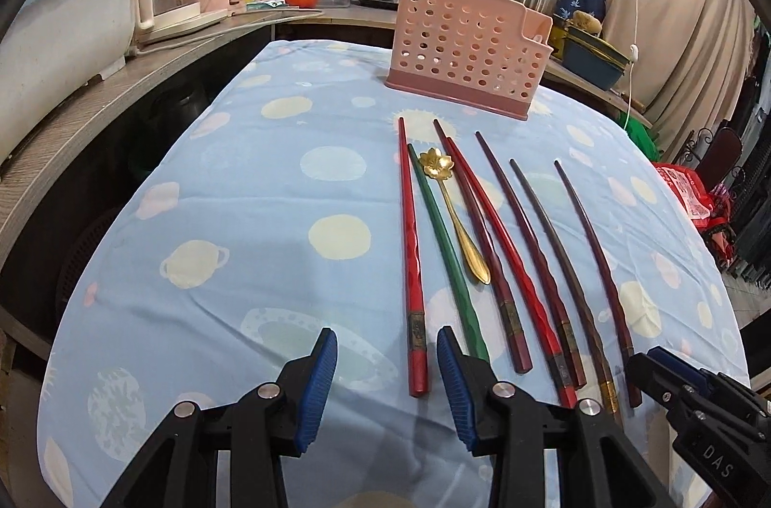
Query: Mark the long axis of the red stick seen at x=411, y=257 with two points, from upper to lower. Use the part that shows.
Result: x=400, y=117 and x=418, y=397
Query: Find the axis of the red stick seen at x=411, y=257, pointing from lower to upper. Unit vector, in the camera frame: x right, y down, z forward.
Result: (0.00, -0.79, 0.61)
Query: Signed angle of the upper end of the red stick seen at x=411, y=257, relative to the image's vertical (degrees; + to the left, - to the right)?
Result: 4
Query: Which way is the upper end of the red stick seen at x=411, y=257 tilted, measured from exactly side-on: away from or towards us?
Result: Away
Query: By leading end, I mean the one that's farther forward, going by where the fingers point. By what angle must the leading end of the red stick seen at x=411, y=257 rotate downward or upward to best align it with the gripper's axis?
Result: Turn it down by 37 degrees
